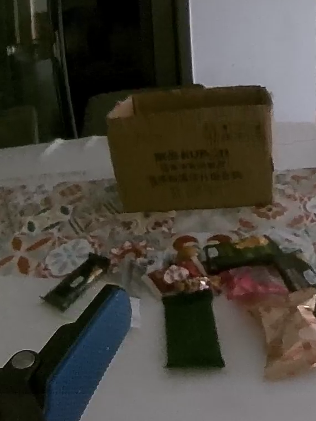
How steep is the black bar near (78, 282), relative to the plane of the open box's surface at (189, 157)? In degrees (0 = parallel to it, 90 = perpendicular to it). 65 deg
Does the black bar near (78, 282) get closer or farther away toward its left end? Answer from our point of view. Closer
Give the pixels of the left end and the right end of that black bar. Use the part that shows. (50, 309) and (106, 255)
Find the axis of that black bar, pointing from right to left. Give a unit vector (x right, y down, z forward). [-0.57, 0.51, -0.64]
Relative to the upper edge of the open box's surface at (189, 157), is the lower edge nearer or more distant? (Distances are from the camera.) More distant
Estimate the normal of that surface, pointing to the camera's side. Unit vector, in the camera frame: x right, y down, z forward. [-0.19, 0.53, -0.82]
